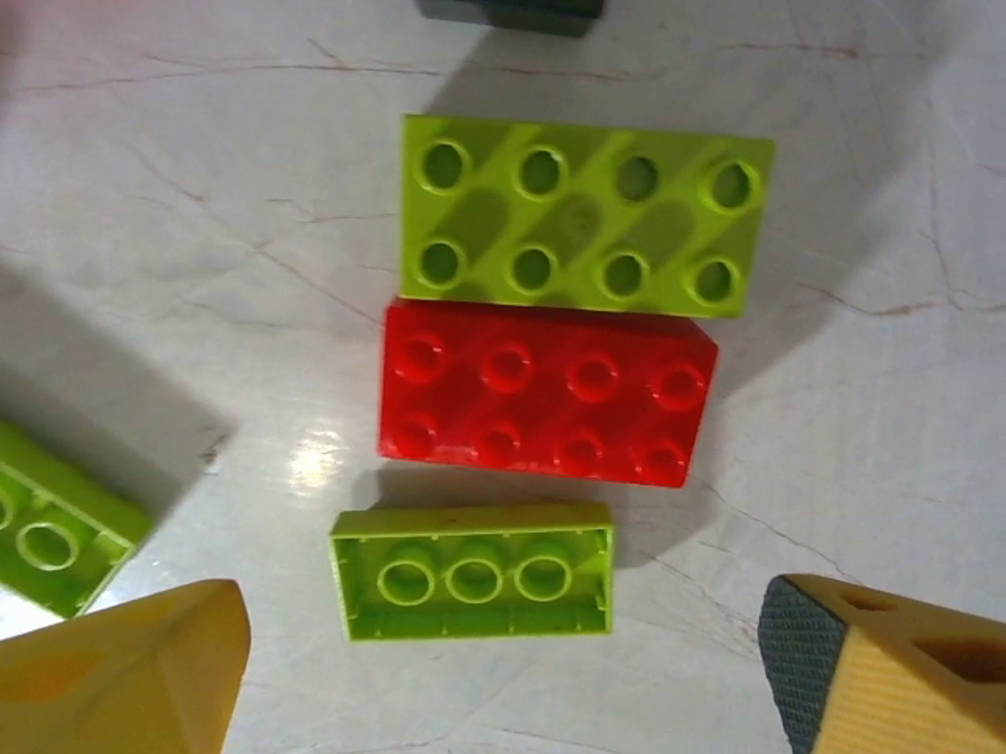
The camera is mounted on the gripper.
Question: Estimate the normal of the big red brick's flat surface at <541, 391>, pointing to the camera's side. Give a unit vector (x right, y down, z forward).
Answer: x=0.00, y=0.32, z=-0.95

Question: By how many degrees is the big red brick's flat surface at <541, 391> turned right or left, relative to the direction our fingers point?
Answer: 0 deg

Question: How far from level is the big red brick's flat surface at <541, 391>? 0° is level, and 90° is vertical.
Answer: 2 deg

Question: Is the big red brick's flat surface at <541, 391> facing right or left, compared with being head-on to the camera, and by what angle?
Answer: 4 deg right

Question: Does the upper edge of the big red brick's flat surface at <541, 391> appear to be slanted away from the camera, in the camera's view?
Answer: no

